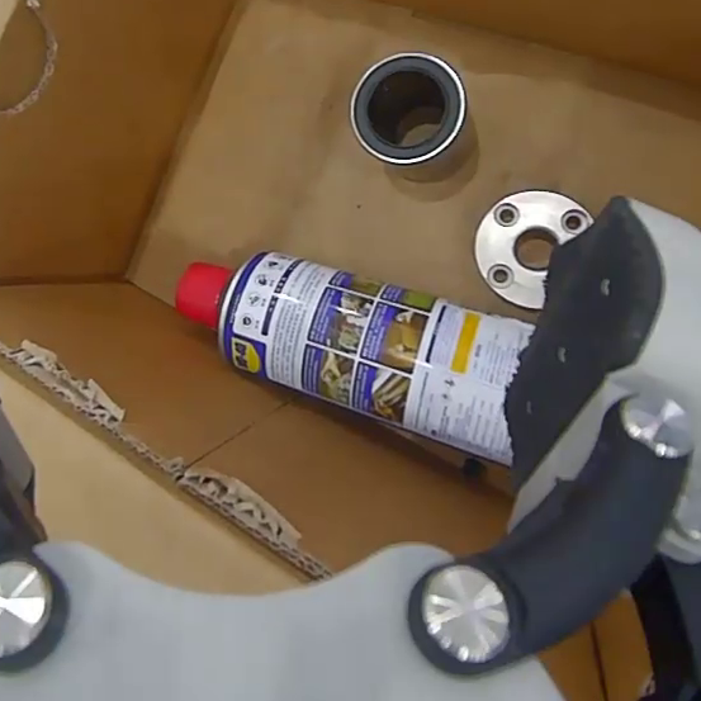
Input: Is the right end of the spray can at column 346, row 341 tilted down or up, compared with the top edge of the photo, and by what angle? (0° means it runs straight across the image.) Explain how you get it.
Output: Ends: right column 527, row 408; left column 181, row 279
Result: down by 20°
